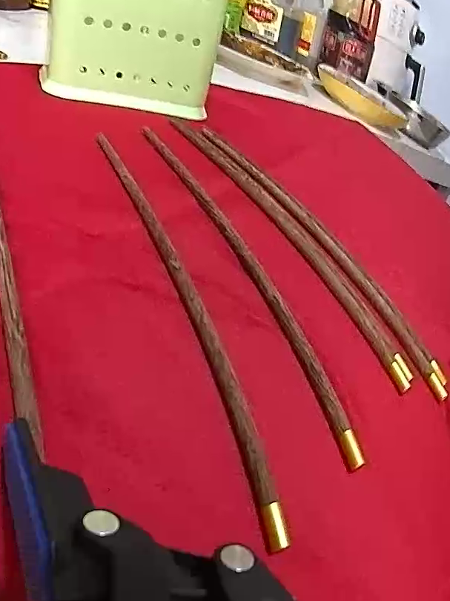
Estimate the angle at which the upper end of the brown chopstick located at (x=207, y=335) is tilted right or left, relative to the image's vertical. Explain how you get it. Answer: Ends: upper (x=98, y=134); lower (x=279, y=551)
Result: Left by 24°.
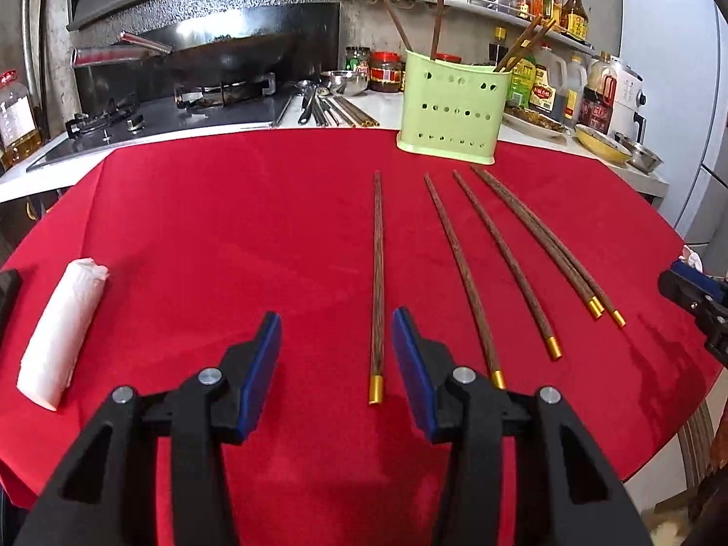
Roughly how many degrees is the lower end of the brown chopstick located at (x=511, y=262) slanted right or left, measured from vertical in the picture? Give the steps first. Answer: Ends: lower (x=558, y=359); upper (x=453, y=170)
Result: Right by 29°.
